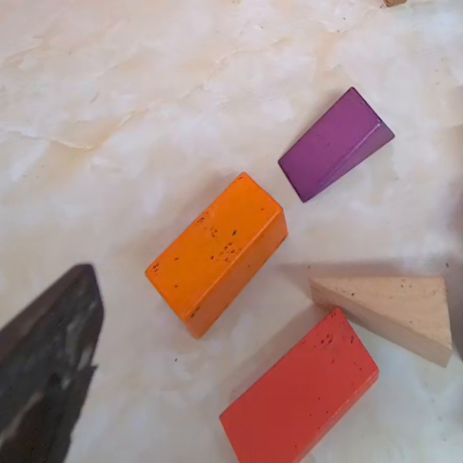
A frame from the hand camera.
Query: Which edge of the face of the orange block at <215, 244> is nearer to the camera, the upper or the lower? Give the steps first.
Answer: Normal (right, down, forward): (-0.18, -0.38, -0.91)
Result: Lower
